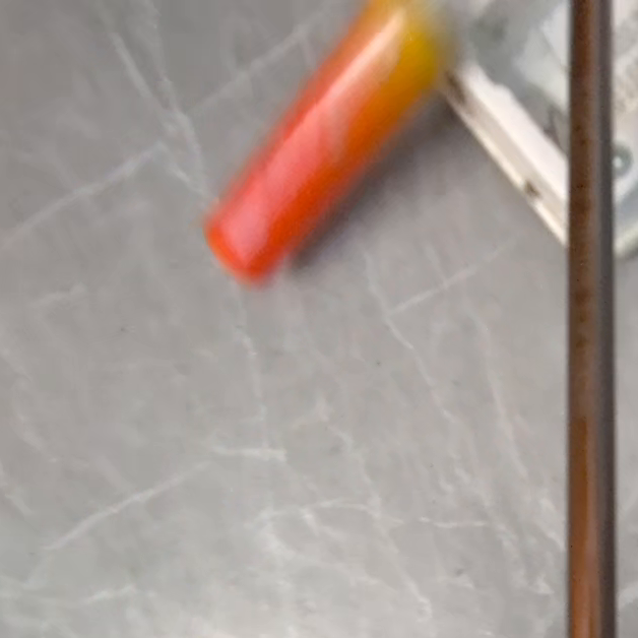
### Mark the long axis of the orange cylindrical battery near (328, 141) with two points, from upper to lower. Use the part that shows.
(440, 14) and (221, 261)

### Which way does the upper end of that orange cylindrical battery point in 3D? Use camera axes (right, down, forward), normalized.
(0.68, -0.67, -0.28)

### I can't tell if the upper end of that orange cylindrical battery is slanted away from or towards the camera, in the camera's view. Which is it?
towards

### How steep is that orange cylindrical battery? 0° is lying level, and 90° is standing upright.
6 degrees

